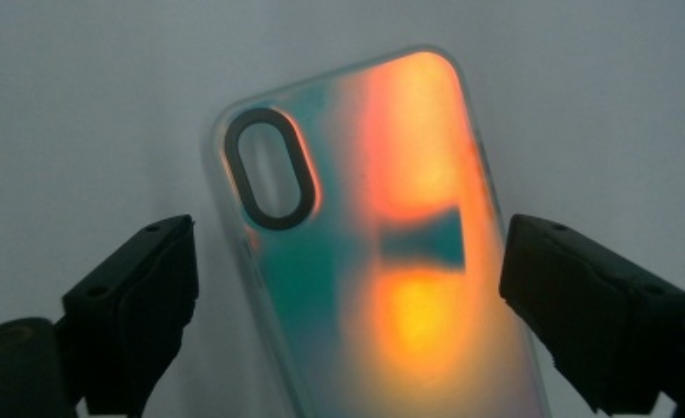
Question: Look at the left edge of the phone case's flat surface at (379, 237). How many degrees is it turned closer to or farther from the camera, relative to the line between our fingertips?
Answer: closer to the camera by 7°

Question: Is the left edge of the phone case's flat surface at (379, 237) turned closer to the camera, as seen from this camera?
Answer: yes

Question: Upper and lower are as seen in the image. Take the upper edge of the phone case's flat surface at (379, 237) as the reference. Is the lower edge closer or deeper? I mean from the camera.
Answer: deeper

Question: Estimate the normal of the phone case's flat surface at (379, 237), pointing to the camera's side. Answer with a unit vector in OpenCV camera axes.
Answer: (0.20, 0.10, -0.98)

